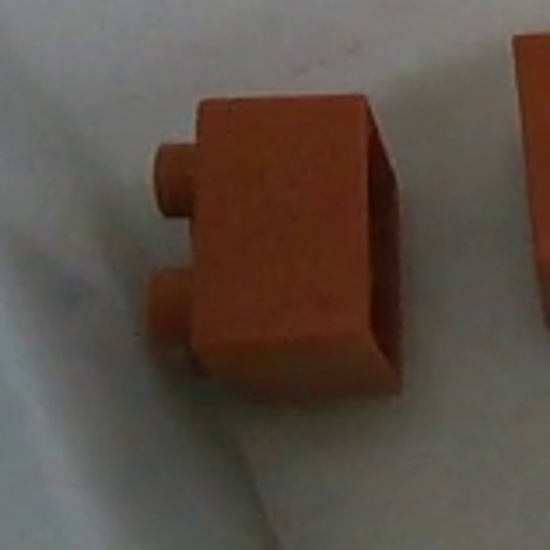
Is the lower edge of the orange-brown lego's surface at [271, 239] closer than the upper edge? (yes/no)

yes

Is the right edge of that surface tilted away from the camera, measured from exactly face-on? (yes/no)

no

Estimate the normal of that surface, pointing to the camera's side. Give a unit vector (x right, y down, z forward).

x=-0.16, y=-0.29, z=-0.94

